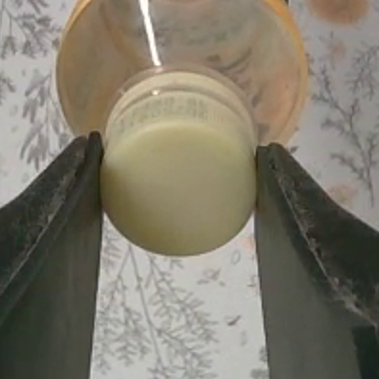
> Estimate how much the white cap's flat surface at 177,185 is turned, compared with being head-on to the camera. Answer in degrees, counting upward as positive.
-32
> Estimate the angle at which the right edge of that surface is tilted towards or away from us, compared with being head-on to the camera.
Away by 3°.
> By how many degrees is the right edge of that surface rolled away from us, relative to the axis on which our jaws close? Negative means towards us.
3
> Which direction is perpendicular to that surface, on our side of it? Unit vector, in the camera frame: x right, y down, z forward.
(0.06, 0.54, -0.84)
